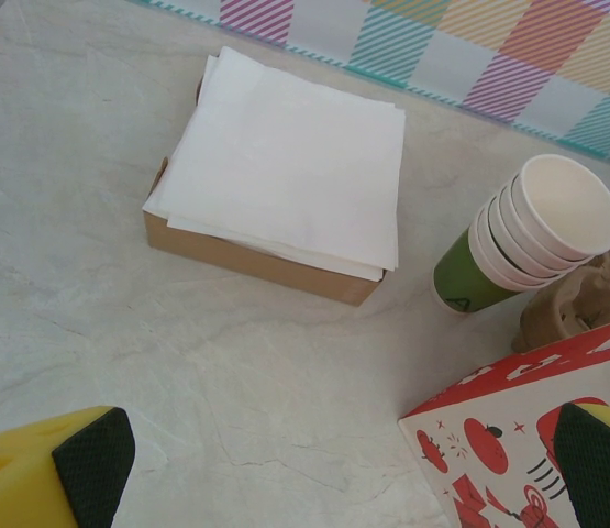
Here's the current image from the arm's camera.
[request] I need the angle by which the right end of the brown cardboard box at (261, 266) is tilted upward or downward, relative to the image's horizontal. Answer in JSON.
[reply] {"direction": "down", "degrees": 16}
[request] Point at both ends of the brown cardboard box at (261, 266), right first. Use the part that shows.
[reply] (375, 299) and (138, 229)
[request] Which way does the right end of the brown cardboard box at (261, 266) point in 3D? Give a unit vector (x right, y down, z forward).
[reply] [0.95, 0.29, 0.13]
